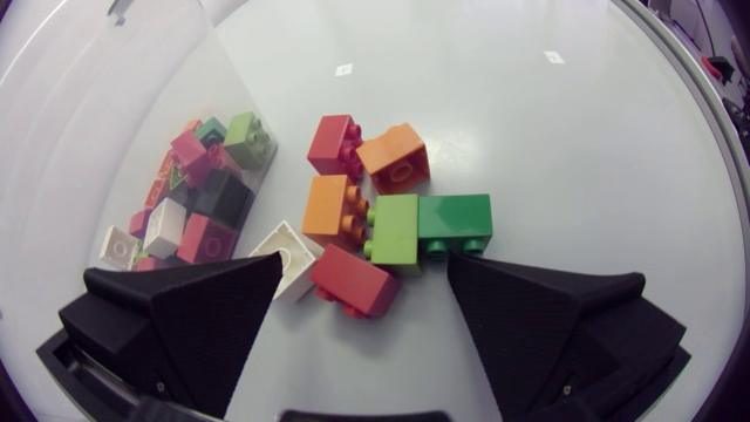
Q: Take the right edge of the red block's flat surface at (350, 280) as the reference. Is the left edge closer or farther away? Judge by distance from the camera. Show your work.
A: Normal (right, down, forward): (-0.24, -0.39, -0.89)
Result: Farther away
